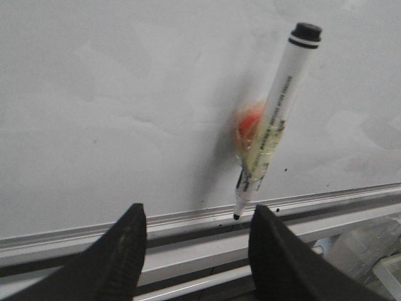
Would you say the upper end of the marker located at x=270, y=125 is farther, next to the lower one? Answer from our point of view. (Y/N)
N

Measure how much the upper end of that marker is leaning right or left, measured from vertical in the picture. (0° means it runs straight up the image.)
Right by 20 degrees

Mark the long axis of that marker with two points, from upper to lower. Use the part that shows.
x=308, y=23 and x=236, y=219

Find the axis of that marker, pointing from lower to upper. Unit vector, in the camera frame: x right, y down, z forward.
x=0.21, y=-0.83, z=-0.51

